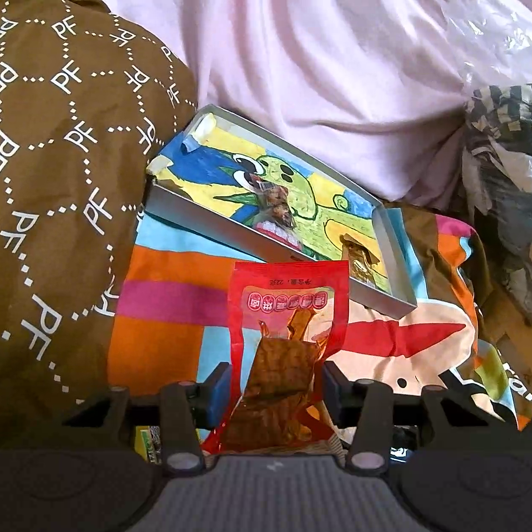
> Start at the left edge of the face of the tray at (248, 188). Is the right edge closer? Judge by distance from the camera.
no
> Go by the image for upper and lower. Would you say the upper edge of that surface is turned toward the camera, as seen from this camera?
no
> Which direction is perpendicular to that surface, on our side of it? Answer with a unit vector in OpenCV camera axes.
(0.49, -0.56, -0.67)
